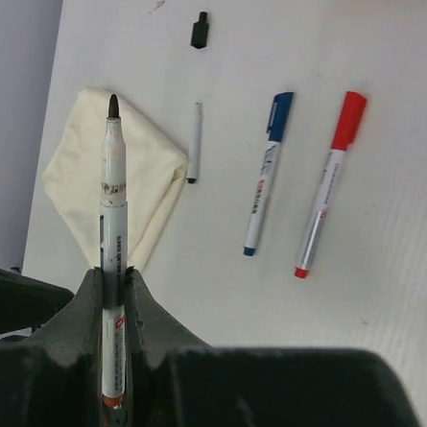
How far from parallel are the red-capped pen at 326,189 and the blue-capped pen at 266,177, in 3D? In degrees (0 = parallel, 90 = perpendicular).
5°
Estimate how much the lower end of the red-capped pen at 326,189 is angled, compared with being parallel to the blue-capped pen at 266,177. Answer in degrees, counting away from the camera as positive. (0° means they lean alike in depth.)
2
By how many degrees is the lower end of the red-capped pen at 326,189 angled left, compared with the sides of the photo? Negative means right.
18
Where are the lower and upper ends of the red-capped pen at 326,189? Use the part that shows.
298,277 and 358,92
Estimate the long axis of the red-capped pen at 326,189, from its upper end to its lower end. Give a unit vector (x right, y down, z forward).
[-0.25, 0.96, 0.10]
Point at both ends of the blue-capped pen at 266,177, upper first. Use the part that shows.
285,91 and 248,255
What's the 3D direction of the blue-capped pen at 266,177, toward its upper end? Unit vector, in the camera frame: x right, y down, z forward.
[0.19, -0.98, -0.05]
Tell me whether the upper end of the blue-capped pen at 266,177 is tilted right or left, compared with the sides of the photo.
Right
